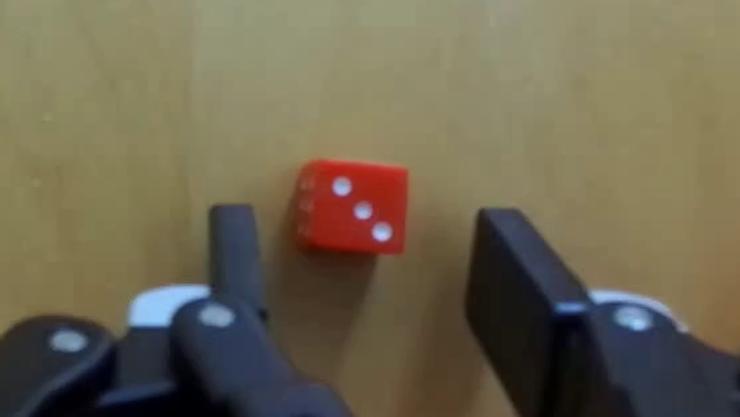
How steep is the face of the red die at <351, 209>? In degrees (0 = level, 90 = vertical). 5 degrees
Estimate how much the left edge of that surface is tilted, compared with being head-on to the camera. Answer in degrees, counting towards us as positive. 11
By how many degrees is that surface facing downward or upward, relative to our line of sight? 6 degrees upward
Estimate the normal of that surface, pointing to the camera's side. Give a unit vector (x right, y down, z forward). x=0.20, y=-0.10, z=-0.97
